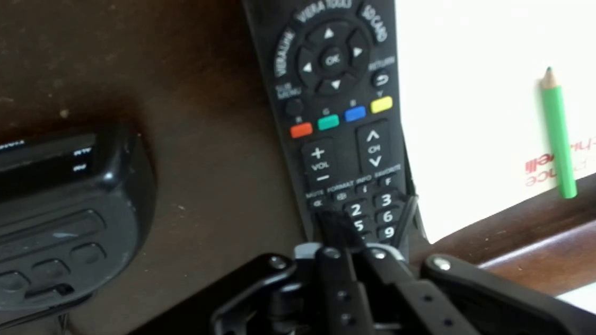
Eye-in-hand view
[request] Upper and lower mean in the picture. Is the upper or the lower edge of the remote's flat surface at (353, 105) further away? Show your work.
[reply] Normal (right, down, forward): [0.24, 0.53, -0.82]
Result: lower
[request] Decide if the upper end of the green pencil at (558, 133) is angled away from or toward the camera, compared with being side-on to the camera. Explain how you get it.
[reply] Ends: upper (547, 67); lower (569, 198)
Axis, lower to upper (right, down, forward): [-0.47, -0.72, -0.52]
Result: toward
